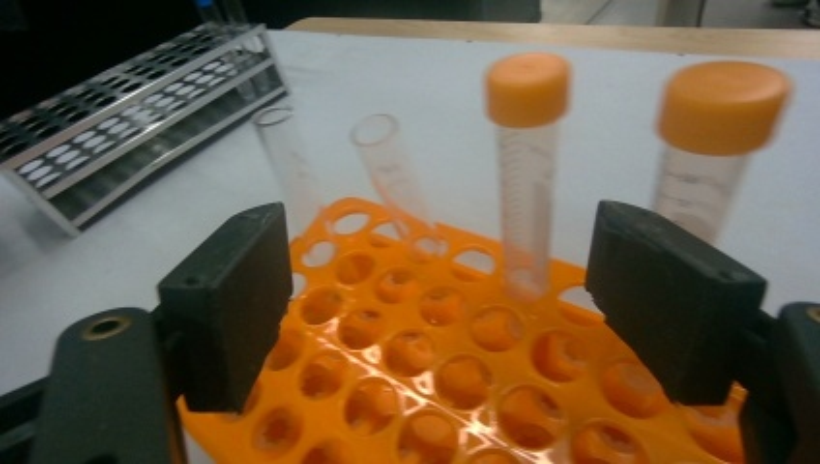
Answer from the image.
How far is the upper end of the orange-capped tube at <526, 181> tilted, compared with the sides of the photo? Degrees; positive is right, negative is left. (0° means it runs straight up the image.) 0
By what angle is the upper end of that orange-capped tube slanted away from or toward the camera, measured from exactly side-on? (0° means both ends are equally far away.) Toward the camera by 44 degrees
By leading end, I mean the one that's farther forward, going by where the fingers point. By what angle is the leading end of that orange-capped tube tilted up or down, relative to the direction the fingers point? Down by 62 degrees
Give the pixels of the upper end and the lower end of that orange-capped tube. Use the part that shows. <526, 54> and <524, 300>
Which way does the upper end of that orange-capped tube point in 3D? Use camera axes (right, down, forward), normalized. [-0.19, -0.68, -0.71]
